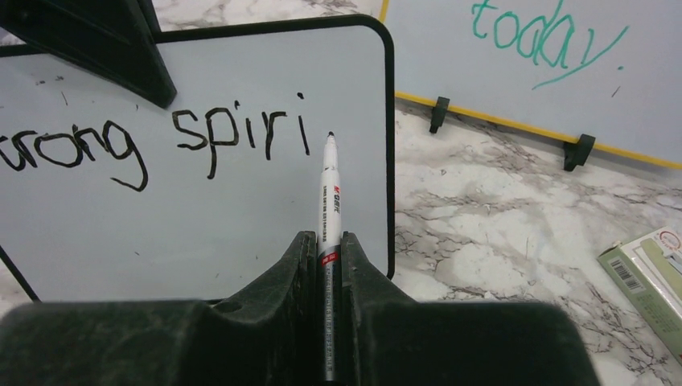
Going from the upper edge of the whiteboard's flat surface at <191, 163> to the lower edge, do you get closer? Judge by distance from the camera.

no

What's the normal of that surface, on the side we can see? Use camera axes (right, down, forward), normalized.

[0.08, 0.49, -0.87]

